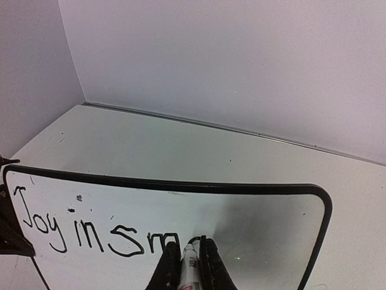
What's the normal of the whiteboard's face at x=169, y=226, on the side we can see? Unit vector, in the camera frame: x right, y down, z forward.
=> (-0.15, 0.20, -0.97)
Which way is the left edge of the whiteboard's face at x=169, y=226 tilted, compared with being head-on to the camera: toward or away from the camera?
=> Away
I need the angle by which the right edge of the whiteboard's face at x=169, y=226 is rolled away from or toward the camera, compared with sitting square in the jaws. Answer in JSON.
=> {"direction": "toward", "degrees": 10}
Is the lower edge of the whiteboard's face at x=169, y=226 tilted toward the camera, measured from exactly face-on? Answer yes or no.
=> No
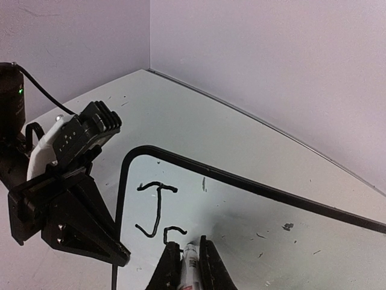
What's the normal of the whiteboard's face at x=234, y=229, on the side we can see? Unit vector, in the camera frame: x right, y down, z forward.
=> (-0.30, 0.19, -0.94)
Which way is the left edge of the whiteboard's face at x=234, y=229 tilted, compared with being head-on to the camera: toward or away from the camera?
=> Away
